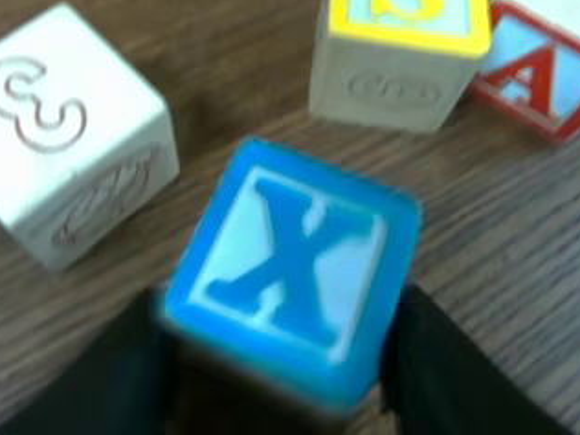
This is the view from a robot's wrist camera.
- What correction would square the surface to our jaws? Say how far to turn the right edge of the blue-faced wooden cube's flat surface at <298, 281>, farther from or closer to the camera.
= turn it closer to the camera by 1 deg
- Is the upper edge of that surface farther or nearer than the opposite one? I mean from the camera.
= farther
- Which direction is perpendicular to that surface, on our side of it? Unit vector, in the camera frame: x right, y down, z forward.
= [0.02, -0.31, -0.95]
